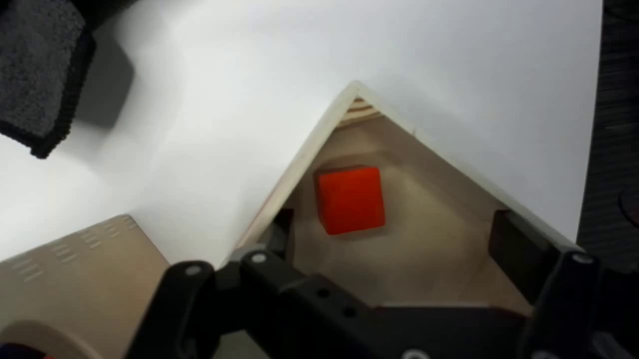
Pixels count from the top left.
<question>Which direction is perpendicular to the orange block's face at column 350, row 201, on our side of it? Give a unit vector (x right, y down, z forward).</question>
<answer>x=0.10, y=0.15, z=-0.98</answer>
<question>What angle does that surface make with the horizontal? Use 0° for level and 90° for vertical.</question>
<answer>4 deg</answer>
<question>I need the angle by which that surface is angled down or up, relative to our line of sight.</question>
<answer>12 deg down</answer>
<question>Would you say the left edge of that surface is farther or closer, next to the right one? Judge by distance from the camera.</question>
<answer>closer</answer>
